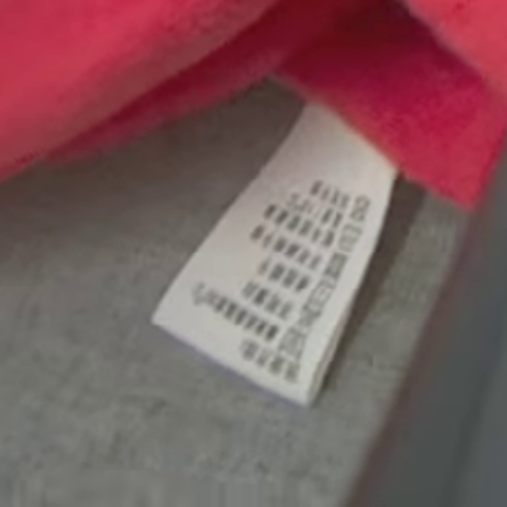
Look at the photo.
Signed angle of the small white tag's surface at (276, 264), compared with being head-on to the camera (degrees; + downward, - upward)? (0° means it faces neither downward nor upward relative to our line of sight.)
-29
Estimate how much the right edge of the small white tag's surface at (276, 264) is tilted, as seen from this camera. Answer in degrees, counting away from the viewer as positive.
-32
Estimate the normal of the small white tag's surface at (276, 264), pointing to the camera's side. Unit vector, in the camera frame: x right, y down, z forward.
(-0.49, -0.43, -0.76)
